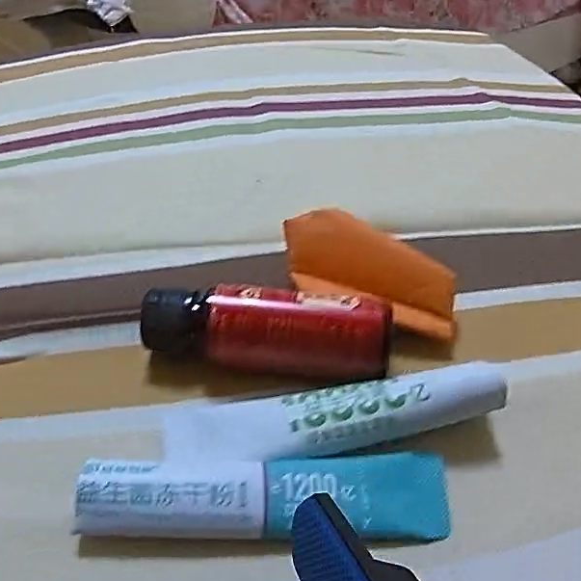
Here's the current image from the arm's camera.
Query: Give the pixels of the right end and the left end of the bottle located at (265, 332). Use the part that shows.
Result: (390, 349) and (140, 317)
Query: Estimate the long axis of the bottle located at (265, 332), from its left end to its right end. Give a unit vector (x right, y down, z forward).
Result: [0.99, 0.11, -0.07]
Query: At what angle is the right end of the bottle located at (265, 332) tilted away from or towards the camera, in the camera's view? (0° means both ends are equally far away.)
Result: towards the camera by 6 deg
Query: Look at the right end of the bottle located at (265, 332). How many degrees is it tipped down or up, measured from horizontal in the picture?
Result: down by 7 deg
